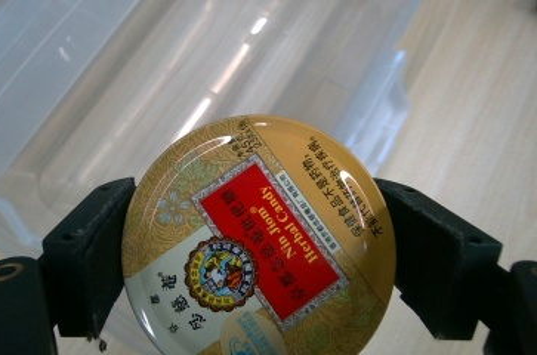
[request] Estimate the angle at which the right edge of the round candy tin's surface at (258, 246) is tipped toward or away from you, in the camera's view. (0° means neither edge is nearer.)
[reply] 4 degrees away from me
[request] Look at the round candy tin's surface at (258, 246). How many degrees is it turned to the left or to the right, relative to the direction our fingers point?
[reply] 2 degrees to the left
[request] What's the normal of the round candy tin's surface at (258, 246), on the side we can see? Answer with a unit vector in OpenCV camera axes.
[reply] [0.11, -0.10, -0.99]
